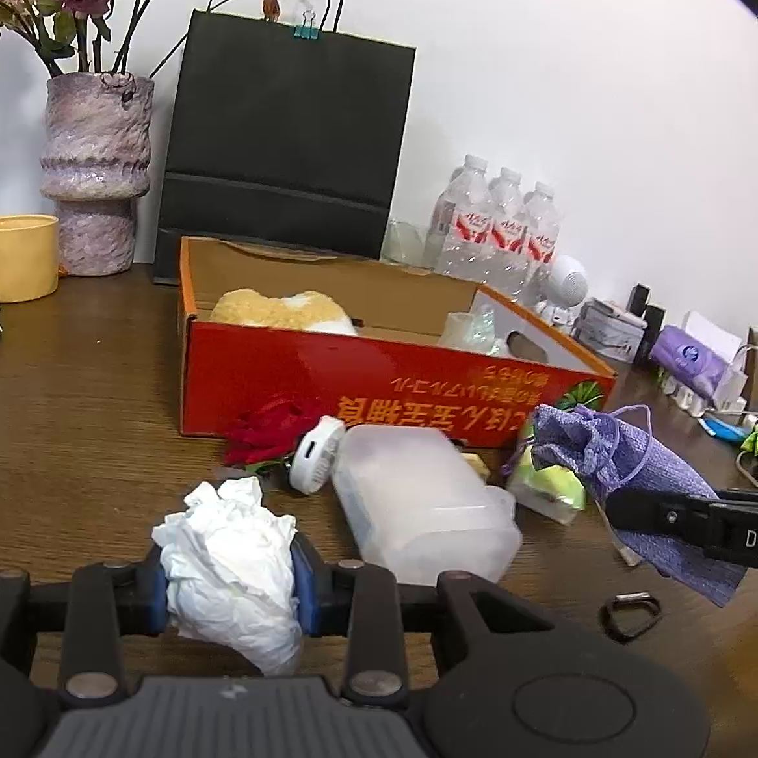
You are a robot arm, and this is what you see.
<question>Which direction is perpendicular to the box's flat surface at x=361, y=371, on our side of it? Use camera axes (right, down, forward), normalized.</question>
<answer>x=0.34, y=0.51, z=-0.79</answer>
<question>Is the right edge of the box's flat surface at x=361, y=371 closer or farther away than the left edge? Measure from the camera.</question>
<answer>Farther away.</answer>
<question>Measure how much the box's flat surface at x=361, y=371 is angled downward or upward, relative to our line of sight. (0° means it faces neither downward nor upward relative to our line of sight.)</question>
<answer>Downward by 31°.</answer>
